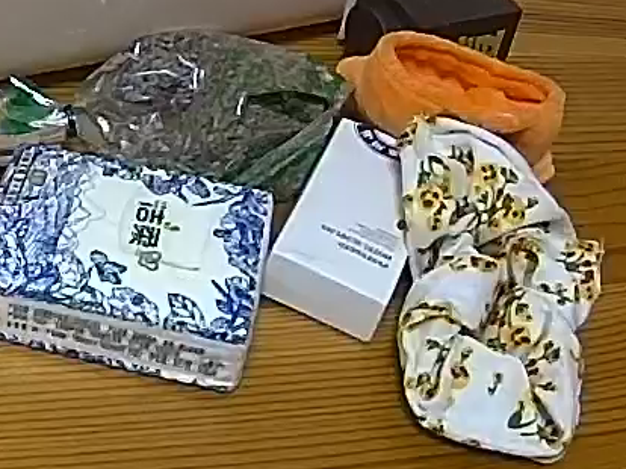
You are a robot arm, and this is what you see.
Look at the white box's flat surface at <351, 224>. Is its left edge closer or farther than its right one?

closer

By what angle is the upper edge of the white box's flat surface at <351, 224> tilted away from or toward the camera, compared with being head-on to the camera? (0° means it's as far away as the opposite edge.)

44 deg away from the camera

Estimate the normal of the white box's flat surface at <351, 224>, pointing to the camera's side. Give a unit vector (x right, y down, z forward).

[0.24, -0.67, -0.70]

